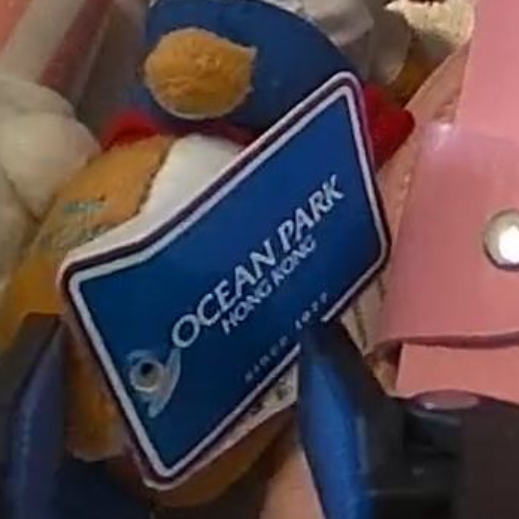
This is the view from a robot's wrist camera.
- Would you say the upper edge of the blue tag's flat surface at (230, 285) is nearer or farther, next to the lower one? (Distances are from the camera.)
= Nearer
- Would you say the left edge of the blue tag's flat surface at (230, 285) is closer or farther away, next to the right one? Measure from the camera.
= Closer
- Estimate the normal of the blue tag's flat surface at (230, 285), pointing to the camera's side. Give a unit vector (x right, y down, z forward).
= (0.54, 0.24, -0.81)
